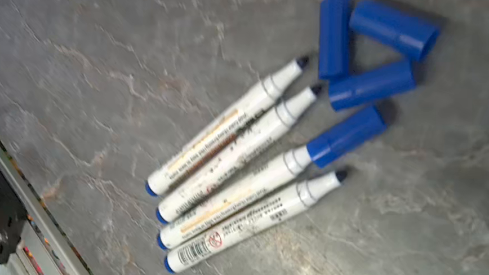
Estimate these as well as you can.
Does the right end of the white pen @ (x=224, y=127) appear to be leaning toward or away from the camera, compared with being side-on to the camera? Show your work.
Ends: right (x=307, y=56); left (x=148, y=192)
Axis, left to right (right, down, forward): x=0.73, y=-0.55, z=-0.39
Result: Toward.
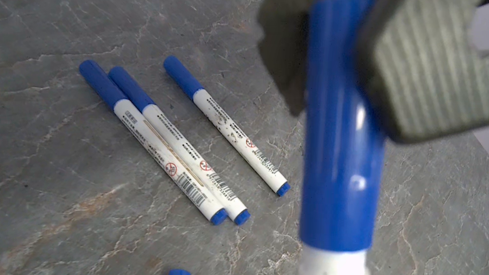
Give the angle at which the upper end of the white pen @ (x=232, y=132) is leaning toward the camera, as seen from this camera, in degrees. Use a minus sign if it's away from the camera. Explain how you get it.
Ends: upper (x=166, y=58); lower (x=285, y=192)
Axis, lower to upper (right, down, forward): x=-0.67, y=-0.68, z=0.30
Result: -21
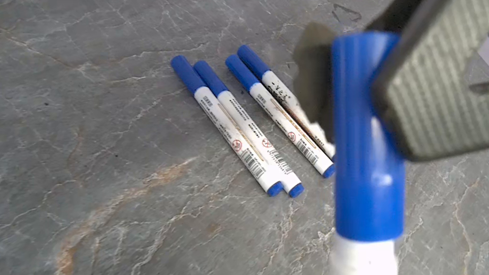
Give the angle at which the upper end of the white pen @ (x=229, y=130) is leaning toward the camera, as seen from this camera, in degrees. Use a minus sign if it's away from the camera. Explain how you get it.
Ends: upper (x=174, y=57); lower (x=277, y=194)
Axis, lower to upper (right, down, forward): x=-0.56, y=-0.72, z=0.41
Result: -28
